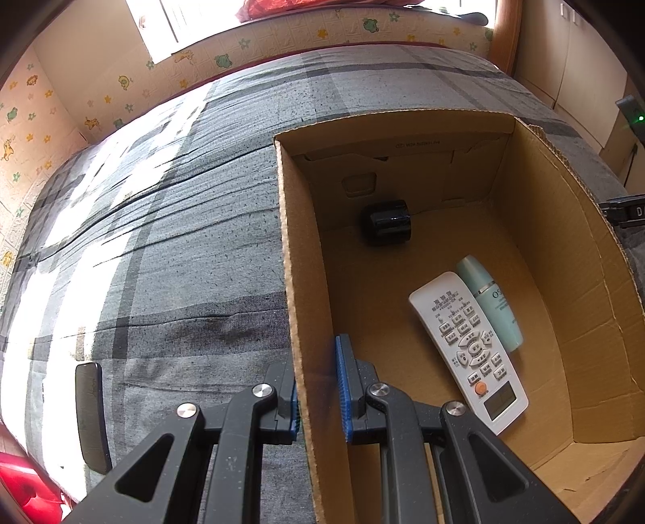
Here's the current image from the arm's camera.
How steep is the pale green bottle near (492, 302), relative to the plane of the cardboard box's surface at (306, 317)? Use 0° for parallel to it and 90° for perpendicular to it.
14°.

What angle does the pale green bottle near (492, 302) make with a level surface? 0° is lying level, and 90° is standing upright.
1°.

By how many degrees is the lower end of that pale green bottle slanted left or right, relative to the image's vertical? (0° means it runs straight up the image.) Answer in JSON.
{"direction": "right", "degrees": 31}

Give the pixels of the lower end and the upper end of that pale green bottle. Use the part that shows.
(517, 348) and (463, 258)

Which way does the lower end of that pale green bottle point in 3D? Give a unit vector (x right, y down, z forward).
[0.39, 0.77, -0.50]

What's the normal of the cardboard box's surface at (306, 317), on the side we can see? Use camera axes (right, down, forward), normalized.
[0.91, -0.32, -0.26]

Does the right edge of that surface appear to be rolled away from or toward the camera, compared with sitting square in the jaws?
Away.

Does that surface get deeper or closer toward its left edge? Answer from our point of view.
Closer.

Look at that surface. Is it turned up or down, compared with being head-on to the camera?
Up.

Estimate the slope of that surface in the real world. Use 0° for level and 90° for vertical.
76°.

